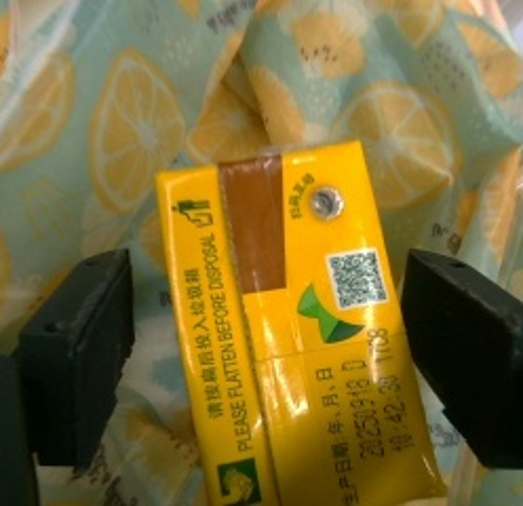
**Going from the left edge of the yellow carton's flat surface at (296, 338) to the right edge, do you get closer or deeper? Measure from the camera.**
deeper

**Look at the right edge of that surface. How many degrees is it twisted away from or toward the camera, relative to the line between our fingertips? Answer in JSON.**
{"direction": "away", "degrees": 4}

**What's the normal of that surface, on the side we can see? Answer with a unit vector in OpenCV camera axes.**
x=0.15, y=-0.09, z=-0.99

